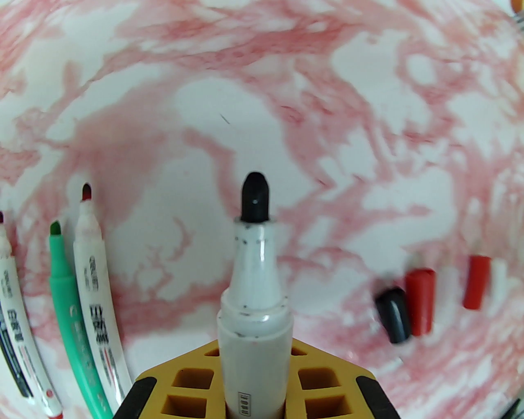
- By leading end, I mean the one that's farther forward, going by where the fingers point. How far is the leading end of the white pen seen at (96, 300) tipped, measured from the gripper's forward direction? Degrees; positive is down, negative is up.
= -59
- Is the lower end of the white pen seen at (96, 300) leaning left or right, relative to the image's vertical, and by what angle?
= 10° right
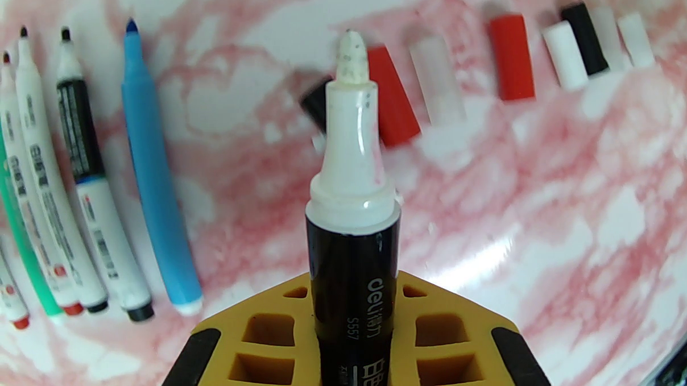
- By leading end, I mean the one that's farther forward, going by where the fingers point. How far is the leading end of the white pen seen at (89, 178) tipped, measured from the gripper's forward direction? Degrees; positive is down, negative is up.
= -59
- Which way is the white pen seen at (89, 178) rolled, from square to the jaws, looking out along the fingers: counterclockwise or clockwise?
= Counterclockwise
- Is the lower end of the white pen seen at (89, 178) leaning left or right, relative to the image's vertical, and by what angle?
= 15° right
